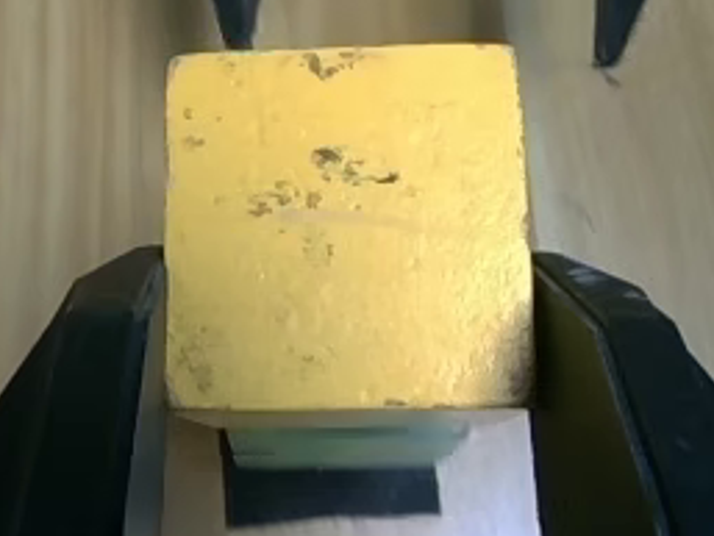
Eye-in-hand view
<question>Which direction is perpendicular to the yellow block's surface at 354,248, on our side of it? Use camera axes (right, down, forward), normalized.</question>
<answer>(0.03, -0.22, -0.98)</answer>
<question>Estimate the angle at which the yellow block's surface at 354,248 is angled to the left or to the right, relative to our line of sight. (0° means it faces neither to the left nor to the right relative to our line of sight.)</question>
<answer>to the right by 2 degrees</answer>
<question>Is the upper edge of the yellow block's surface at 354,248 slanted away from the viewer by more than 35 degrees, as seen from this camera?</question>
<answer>nope</answer>
